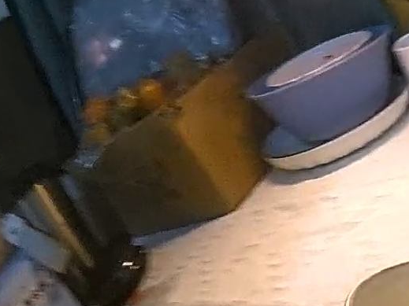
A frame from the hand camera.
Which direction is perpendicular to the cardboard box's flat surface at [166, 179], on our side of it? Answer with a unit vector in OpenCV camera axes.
[-0.47, 0.58, -0.67]
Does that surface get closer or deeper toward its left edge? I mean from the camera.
deeper
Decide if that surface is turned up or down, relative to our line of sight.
down
